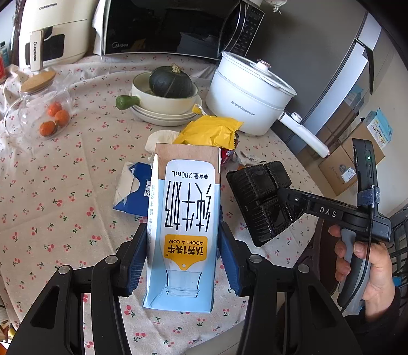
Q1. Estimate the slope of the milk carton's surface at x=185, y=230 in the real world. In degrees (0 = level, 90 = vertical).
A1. 22°

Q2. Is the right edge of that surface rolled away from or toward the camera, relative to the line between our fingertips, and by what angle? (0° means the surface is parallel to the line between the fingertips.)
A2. 0°

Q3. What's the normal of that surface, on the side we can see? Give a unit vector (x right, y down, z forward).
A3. (0.12, -0.30, -0.95)

